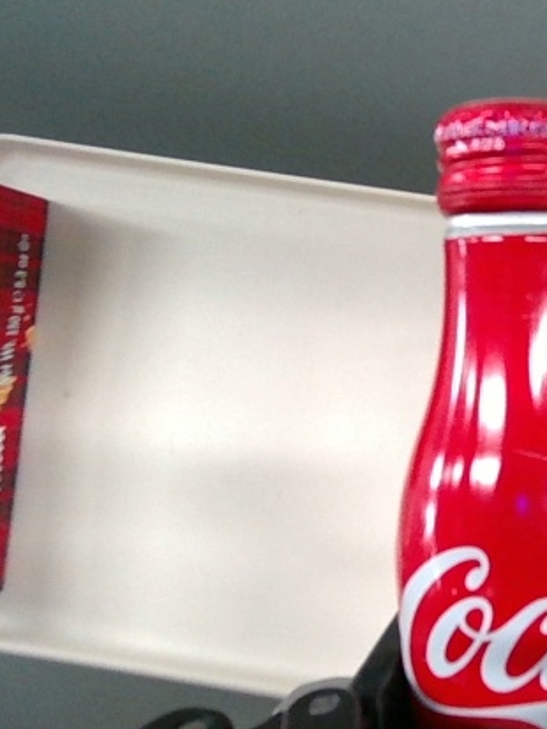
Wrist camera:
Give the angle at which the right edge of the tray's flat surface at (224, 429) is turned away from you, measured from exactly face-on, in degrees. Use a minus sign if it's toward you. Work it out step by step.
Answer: Normal (right, down, forward): (-0.42, -0.04, -0.91)
Result: -28
